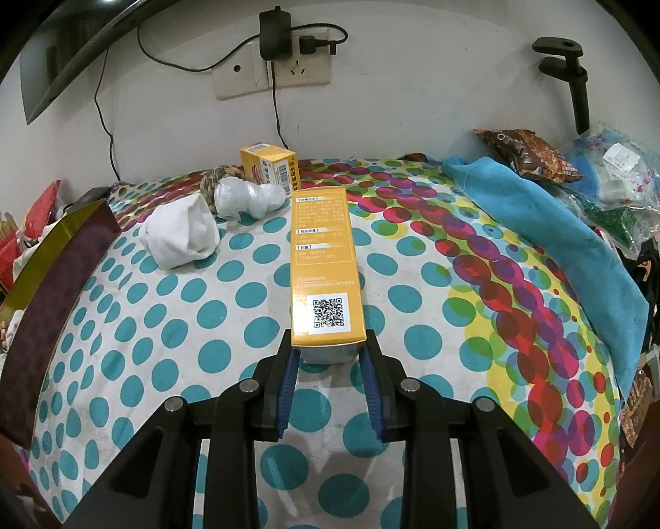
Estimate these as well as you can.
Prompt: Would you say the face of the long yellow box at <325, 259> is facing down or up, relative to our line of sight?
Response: Up

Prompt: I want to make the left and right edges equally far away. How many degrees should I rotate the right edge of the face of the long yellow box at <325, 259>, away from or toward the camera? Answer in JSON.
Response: {"turn": "away", "degrees": 4}

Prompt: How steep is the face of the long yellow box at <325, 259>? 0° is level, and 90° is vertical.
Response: 14 degrees

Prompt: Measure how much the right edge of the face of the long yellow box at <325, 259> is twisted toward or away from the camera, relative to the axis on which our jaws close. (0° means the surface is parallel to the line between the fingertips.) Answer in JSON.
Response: {"direction": "toward", "degrees": 3}

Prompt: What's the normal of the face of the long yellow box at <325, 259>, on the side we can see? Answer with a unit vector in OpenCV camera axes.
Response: x=-0.04, y=-0.52, z=-0.85

